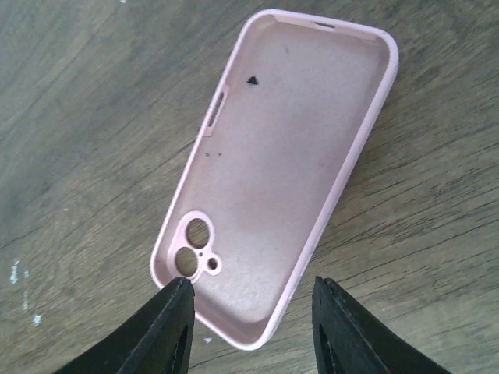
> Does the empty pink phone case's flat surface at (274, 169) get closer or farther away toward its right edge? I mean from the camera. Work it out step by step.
Normal (right, down, forward): x=-0.45, y=-0.06, z=-0.89
Result: Closer.
